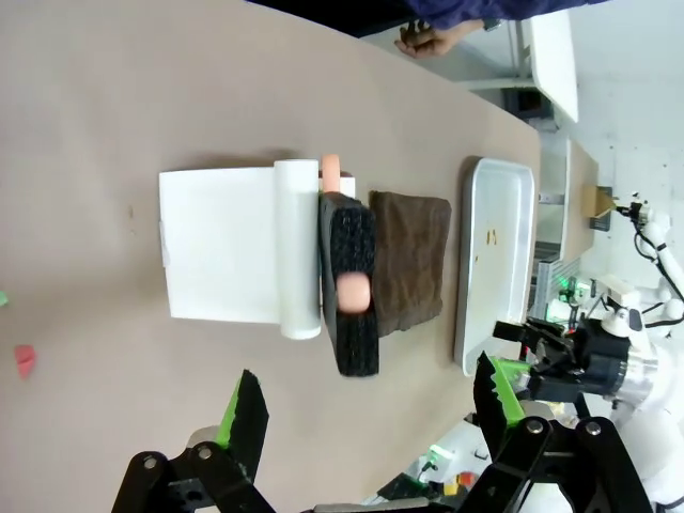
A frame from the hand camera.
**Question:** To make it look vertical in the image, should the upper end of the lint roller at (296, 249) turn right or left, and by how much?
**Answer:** turn it 2° right

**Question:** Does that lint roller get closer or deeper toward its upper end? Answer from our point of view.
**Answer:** closer

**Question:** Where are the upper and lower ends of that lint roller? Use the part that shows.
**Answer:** (293, 160) and (301, 338)

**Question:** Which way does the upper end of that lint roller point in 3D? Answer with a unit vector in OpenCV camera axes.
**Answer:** x=-0.02, y=-0.98, z=-0.18

